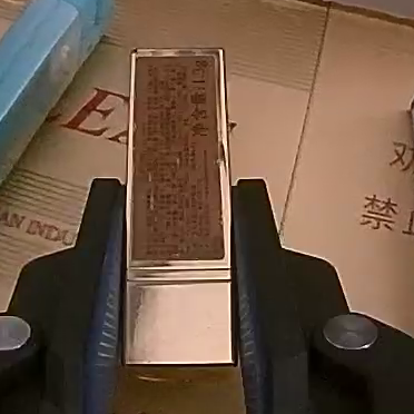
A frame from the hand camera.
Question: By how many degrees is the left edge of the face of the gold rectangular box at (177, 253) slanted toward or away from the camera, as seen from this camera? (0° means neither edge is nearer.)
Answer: Away by 2°

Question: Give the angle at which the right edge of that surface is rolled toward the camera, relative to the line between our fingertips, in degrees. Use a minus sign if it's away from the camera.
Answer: 2

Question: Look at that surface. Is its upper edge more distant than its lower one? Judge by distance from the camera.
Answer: Yes

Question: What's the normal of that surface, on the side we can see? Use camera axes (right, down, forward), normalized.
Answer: x=0.00, y=-0.30, z=-0.96

